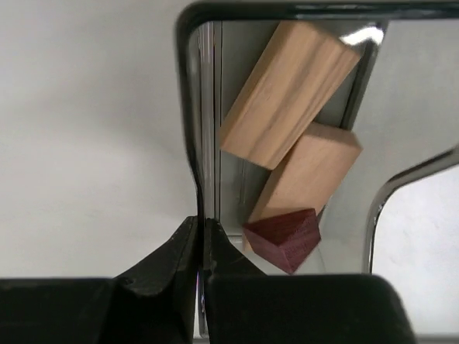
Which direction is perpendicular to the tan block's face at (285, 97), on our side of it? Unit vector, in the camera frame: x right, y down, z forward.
x=-0.08, y=0.59, z=-0.80
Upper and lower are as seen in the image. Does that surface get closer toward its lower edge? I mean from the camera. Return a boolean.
false
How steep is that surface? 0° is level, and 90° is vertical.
3°
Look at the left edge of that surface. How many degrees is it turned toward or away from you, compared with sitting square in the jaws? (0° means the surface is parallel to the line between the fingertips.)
7° away
